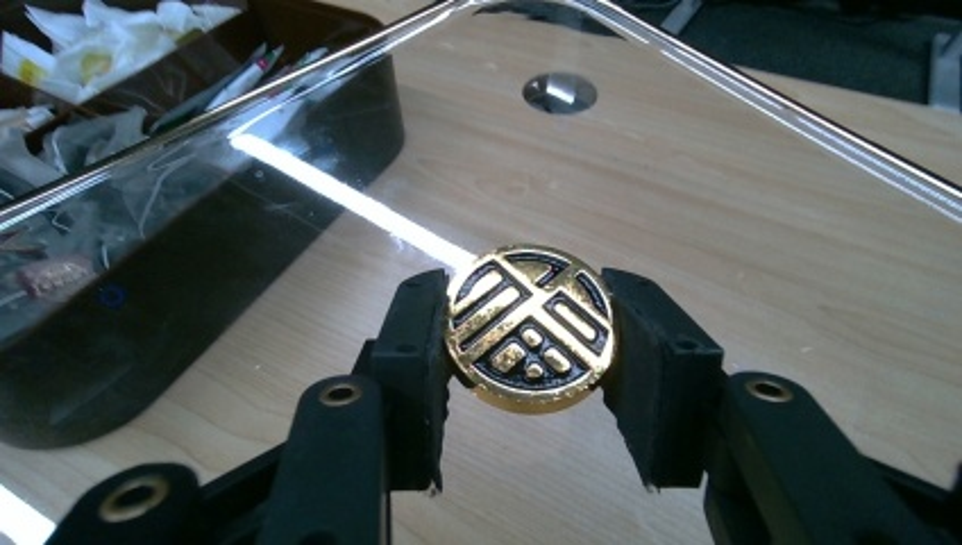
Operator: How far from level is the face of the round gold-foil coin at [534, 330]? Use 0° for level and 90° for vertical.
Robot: 6°
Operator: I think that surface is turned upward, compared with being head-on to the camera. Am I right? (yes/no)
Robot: Yes
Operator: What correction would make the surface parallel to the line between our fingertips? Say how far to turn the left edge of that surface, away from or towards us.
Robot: Turn it towards us by 4°
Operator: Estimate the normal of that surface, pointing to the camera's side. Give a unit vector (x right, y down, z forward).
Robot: [-0.07, -0.51, -0.86]
